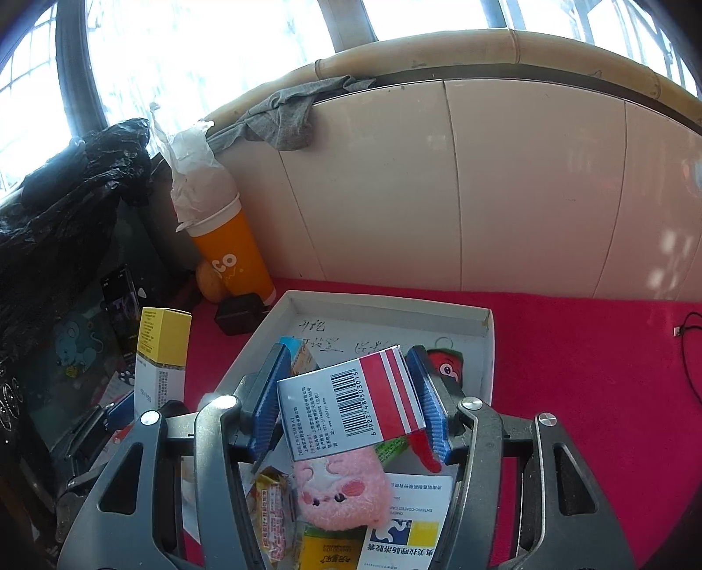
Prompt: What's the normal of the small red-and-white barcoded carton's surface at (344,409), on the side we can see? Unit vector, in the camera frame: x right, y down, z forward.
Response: [-0.19, -0.60, -0.77]

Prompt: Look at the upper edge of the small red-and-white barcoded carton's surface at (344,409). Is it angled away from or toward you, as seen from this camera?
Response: away

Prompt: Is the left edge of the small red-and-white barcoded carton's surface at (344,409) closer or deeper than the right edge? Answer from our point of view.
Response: deeper

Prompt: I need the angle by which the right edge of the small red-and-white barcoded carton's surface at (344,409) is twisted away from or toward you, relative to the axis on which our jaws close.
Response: 12° toward

